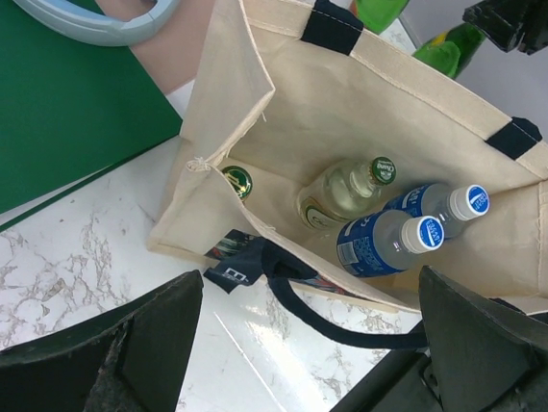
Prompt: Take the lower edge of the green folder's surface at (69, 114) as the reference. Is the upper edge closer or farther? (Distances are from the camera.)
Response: Farther

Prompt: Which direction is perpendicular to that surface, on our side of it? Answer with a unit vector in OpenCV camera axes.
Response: x=0.48, y=-0.30, z=-0.83

